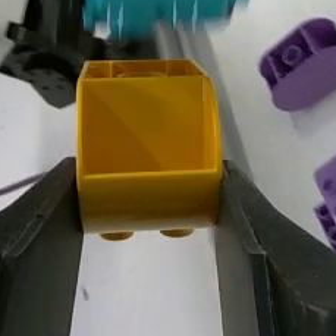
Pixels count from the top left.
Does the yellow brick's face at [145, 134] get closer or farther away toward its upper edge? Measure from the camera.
Farther away.
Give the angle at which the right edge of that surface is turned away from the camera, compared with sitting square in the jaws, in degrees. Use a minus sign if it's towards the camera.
7
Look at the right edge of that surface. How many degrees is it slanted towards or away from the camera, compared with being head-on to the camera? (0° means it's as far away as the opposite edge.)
Away from the camera by 4°.
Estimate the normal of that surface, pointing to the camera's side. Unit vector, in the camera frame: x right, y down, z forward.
[0.11, -0.10, -0.99]
